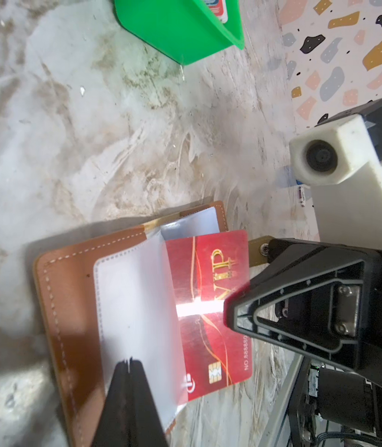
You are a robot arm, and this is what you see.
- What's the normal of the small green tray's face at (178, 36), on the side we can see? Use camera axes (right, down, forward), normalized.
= x=-0.01, y=0.99, z=0.14
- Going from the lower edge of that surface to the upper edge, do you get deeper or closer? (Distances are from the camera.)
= Closer.
